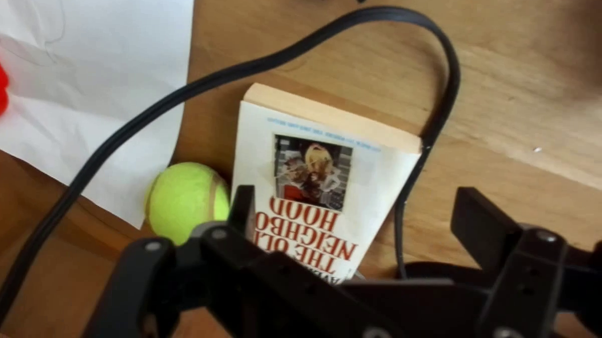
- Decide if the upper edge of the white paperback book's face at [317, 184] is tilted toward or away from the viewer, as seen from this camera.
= toward
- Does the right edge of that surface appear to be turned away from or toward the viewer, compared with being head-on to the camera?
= toward
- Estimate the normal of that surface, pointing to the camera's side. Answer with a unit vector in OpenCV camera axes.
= x=-0.27, y=0.63, z=-0.73
